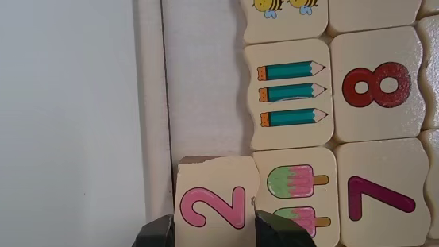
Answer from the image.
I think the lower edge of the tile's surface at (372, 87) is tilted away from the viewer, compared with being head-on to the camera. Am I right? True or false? False
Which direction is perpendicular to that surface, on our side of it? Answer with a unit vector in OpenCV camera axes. x=-0.01, y=-0.15, z=-0.99
